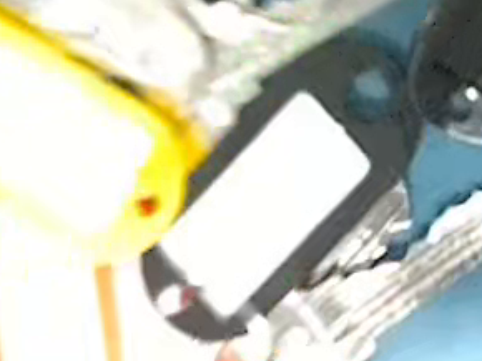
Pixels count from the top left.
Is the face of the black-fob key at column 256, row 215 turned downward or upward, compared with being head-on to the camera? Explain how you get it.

Normal (right, down, forward): [-0.19, 0.19, -0.96]
Result: Down.

